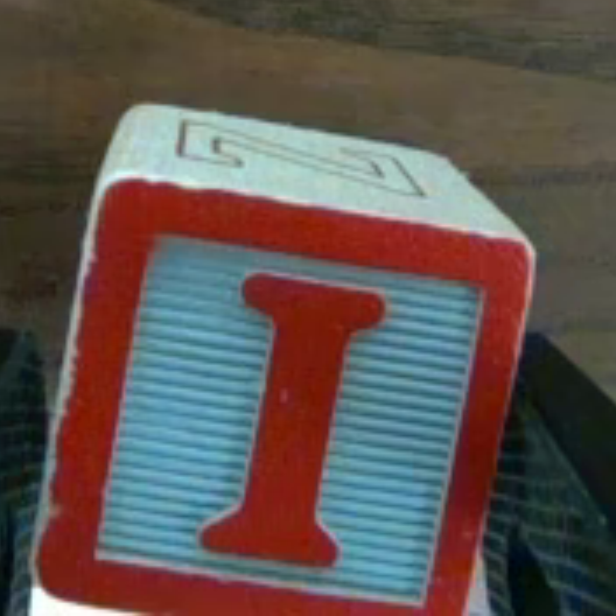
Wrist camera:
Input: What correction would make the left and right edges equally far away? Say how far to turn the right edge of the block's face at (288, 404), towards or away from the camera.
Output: Turn it 5 degrees towards the camera
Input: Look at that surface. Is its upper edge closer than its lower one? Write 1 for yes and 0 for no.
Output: 1
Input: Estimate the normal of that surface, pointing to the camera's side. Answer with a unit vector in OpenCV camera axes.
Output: (0.10, 0.24, -0.96)
